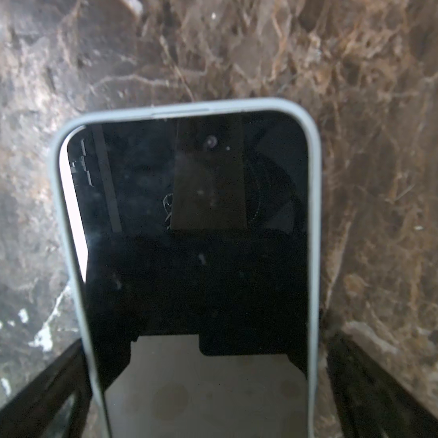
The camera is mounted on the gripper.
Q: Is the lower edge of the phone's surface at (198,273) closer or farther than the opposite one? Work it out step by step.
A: Normal (right, down, forward): (0.05, 0.28, -0.96)
Result: farther
